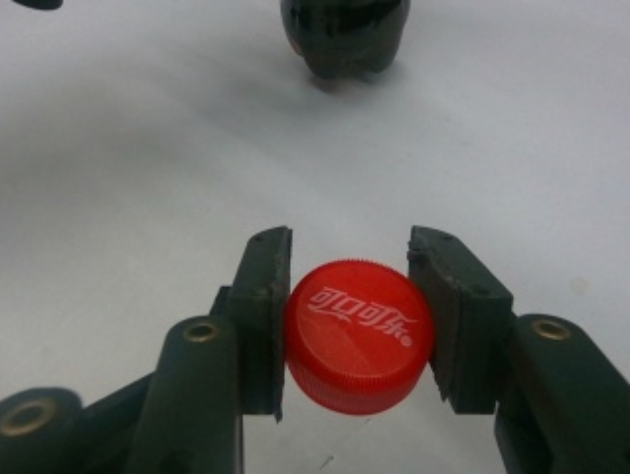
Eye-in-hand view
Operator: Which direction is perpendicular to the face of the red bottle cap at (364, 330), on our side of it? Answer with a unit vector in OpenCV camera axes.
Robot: [0.07, -0.60, -0.80]
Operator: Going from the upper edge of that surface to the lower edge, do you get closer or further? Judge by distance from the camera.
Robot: closer
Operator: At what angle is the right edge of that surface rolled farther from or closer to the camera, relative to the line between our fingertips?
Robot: 3 degrees farther from the camera
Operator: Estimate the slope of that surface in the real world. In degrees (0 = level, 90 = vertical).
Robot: 14 degrees
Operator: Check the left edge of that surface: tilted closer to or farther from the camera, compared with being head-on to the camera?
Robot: closer to the camera
